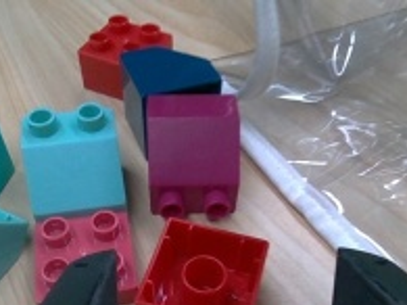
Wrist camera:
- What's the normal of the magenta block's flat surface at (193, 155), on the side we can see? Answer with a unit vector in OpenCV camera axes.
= x=0.06, y=0.02, z=-1.00
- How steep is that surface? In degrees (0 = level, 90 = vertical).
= 48°.
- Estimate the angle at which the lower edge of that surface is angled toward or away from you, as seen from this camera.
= Away by 1°.
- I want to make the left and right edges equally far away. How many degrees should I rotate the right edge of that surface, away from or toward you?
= Turn it toward me by 2°.
